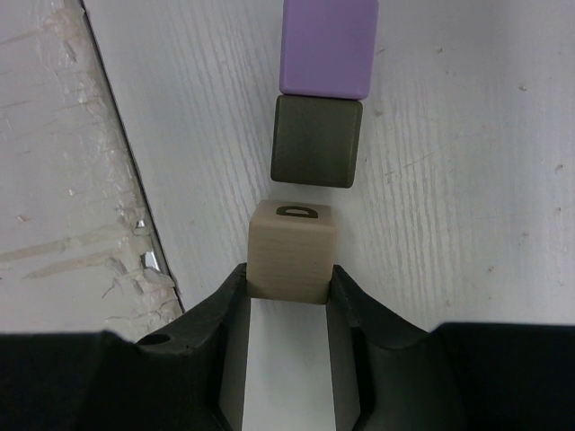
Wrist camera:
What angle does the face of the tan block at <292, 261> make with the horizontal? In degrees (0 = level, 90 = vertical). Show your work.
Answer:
Normal (right, down, forward): x=-0.07, y=0.25, z=-0.97
Up: x=-0.05, y=0.23, z=-0.97
Result: 2 degrees
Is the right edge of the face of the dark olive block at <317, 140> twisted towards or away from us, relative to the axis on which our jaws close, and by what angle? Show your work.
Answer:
Normal (right, down, forward): x=-0.09, y=0.24, z=-0.97
Line between the fingertips: x=1.00, y=0.00, z=-0.02
Result: towards by 4 degrees
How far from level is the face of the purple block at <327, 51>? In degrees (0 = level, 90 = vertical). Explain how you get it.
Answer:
Normal (right, down, forward): x=-0.08, y=0.21, z=-0.97
Up: x=-0.05, y=0.23, z=-0.97
Result: 2 degrees
